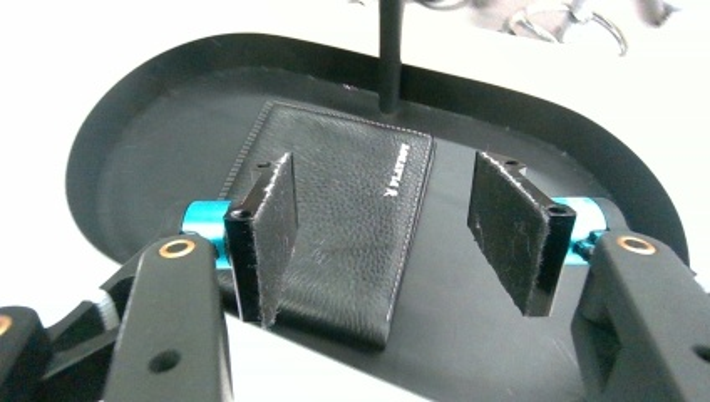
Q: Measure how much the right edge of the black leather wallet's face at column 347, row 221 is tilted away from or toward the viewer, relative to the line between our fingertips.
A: Toward by 2 deg
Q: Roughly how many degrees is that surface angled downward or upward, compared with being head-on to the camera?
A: Up by 24 deg
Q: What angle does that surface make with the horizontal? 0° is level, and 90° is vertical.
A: 2 deg
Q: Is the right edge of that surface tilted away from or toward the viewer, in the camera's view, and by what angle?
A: Toward by 3 deg
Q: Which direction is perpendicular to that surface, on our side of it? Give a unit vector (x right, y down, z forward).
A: [-0.03, -0.45, -0.89]
